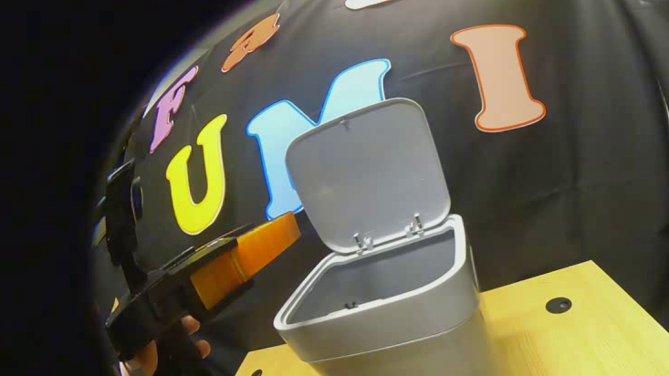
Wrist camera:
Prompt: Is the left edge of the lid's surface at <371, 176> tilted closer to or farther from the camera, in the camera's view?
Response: Farther from the camera

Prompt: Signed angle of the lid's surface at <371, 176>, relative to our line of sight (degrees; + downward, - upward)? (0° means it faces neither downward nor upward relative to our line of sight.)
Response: 12

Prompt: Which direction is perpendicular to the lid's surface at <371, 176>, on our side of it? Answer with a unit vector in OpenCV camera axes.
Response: (-0.32, 0.25, -0.91)

